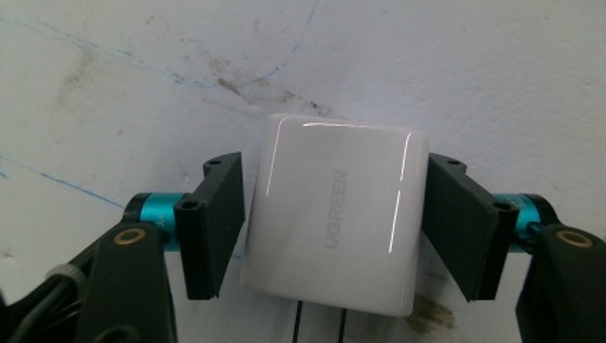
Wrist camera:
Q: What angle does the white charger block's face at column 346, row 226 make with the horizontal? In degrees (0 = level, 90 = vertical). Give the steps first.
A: Normal (right, down, forward): x=-0.11, y=-0.13, z=-0.99
Up: x=-0.08, y=-0.12, z=-0.99
Result: 2°
